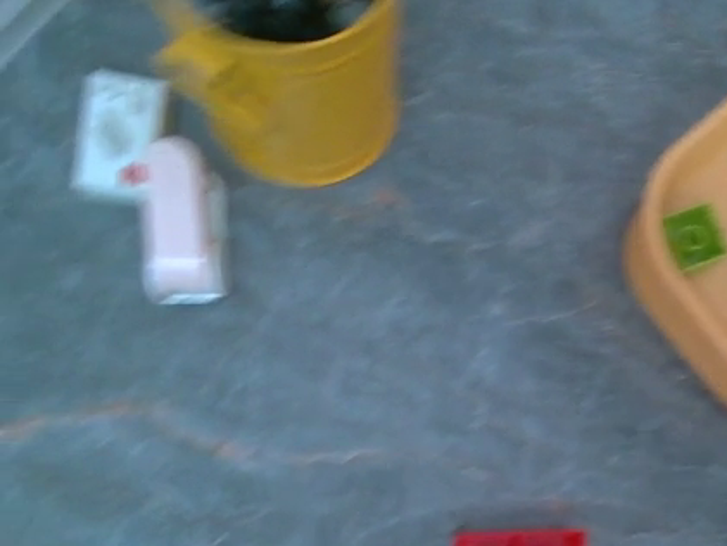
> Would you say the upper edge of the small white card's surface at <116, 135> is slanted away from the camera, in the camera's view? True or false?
true
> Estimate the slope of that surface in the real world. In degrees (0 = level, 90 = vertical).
0 deg
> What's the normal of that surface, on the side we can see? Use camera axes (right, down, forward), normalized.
x=-0.01, y=-0.29, z=-0.96
